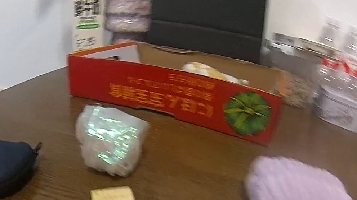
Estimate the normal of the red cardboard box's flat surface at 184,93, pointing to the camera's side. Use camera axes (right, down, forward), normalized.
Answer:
[-0.36, 0.30, -0.89]
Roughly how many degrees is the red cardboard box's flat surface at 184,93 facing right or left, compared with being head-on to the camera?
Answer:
Left by 21 deg
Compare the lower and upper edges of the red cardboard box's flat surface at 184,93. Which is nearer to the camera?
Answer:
The upper edge
